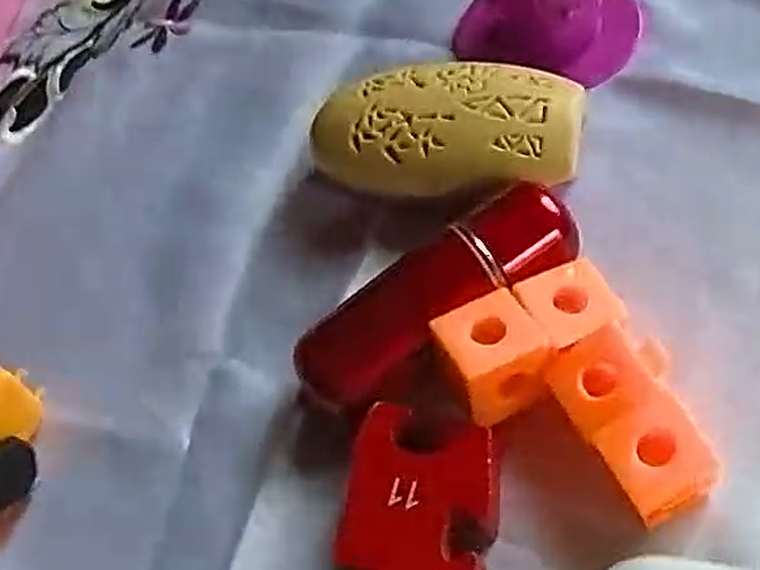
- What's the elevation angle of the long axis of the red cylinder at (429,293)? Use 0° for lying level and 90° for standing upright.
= 3°
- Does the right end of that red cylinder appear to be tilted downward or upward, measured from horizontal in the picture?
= Up
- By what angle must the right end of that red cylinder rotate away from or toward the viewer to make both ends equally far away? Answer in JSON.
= {"turn": "toward", "degrees": 4}
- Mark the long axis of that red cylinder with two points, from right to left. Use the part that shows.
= (558,197) and (305,396)
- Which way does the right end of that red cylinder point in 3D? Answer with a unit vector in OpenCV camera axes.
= (0.79, -0.61, 0.03)
